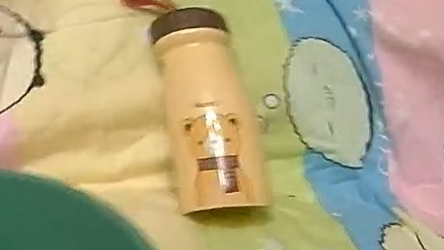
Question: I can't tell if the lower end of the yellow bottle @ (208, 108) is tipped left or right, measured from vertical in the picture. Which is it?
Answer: Right

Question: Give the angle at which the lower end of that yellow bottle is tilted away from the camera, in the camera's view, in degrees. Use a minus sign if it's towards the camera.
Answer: -23

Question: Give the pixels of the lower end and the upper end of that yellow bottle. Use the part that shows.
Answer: (229, 209) and (178, 8)

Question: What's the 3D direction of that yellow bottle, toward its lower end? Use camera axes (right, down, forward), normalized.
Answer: [0.18, 0.92, -0.34]

